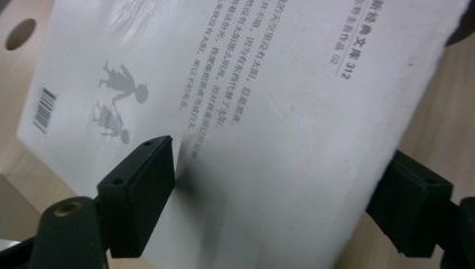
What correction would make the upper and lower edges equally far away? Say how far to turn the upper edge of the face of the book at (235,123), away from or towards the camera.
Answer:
Turn it 7 degrees towards the camera.
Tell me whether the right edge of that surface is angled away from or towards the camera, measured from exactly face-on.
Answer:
Towards.
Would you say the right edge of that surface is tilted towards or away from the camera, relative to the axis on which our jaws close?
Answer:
Towards.
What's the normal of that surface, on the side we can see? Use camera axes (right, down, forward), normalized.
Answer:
x=-0.42, y=-0.08, z=-0.90
